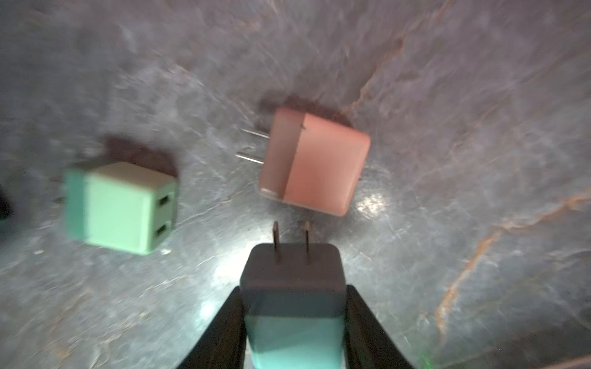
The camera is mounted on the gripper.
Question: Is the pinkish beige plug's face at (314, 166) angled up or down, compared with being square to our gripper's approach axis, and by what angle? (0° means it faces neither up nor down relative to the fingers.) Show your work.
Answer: Normal (right, down, forward): [-0.01, 0.27, -0.96]
Fingers: [-0.01, -0.46, 0.89]
Result: 12 deg up

